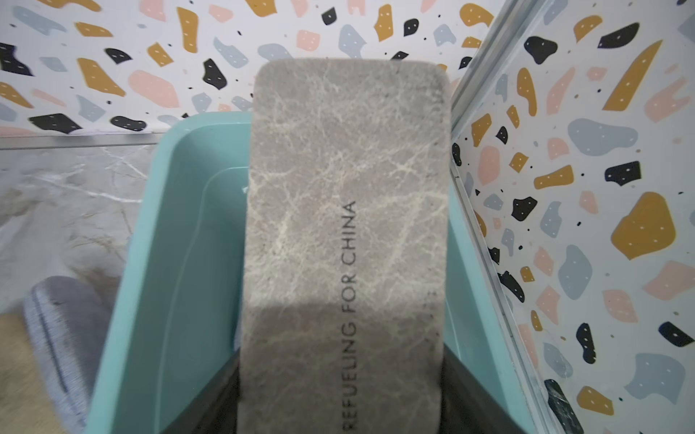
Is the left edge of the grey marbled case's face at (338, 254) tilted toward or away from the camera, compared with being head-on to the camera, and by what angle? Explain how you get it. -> Normal (right, down, forward): [0.07, -0.09, -0.99]
Result: 2° toward.
